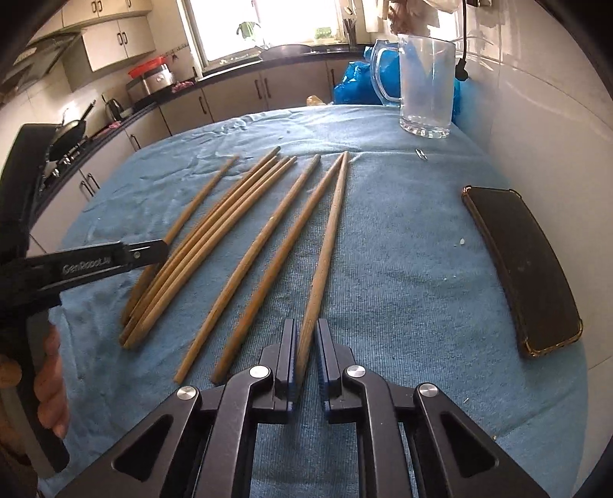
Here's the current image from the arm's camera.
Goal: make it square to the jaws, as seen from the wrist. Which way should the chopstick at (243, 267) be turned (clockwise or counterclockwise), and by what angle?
turn it counterclockwise by 32°
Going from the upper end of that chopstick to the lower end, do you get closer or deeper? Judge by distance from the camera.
closer
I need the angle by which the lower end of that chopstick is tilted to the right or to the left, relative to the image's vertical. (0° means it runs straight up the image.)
to the left by 32°
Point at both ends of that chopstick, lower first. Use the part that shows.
(176, 382) and (320, 156)
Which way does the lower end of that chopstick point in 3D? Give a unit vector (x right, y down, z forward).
(-0.38, 0.74, -0.55)
